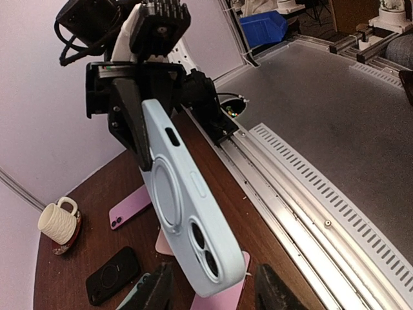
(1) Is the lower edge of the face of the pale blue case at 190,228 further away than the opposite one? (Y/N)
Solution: Y
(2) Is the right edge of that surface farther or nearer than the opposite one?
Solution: nearer
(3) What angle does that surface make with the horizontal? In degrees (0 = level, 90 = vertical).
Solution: 54 degrees
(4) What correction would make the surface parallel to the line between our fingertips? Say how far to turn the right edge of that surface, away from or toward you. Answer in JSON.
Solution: {"turn": "away", "degrees": 57}
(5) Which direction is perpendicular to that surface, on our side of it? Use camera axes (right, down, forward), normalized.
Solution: (-0.86, 0.13, -0.50)
